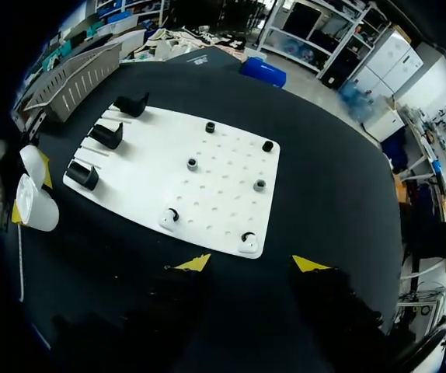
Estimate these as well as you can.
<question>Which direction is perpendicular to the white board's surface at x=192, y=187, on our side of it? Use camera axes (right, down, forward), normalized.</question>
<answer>(0.12, -0.38, -0.92)</answer>
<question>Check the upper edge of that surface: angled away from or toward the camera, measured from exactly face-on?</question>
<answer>Away</answer>
